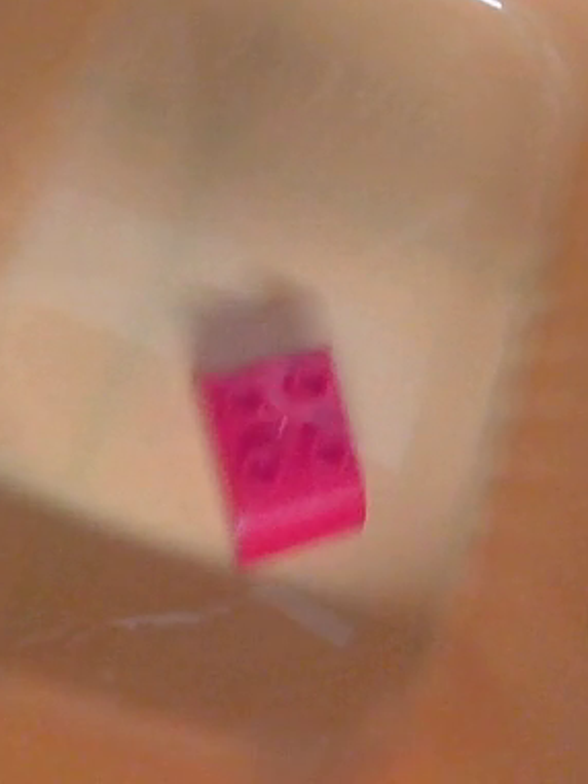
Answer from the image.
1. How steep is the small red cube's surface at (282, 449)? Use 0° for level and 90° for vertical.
3°
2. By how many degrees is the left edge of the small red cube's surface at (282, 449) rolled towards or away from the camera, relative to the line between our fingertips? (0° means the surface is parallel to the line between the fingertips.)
11° towards
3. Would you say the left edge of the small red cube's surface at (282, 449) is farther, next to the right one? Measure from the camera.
no
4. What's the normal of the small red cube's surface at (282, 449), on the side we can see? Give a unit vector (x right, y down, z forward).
(0.21, -0.01, -0.98)
